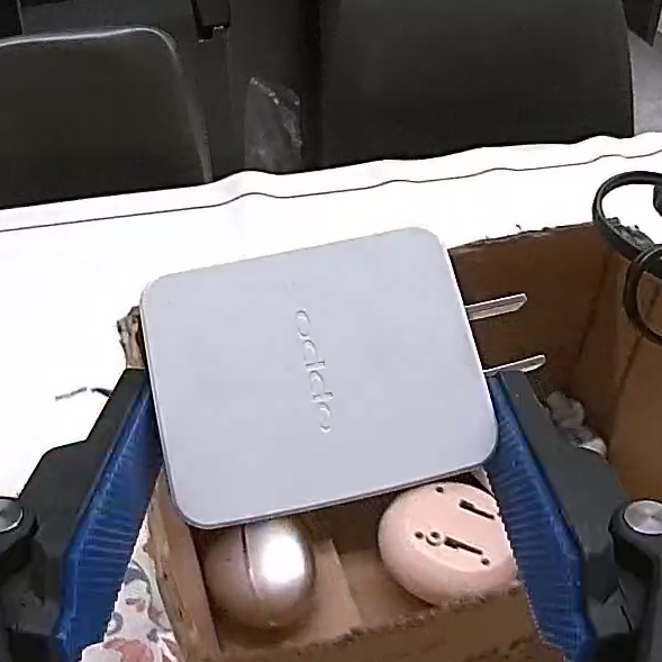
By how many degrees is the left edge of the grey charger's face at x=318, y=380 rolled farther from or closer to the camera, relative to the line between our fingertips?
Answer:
Farther by 1 degree.
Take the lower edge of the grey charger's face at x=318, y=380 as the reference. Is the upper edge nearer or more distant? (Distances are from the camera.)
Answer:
More distant.
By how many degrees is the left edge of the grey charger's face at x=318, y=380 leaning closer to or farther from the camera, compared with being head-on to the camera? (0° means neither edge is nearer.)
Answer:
0 degrees.
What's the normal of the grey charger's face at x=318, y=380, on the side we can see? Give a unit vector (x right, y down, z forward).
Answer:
[0.01, -0.26, -0.97]
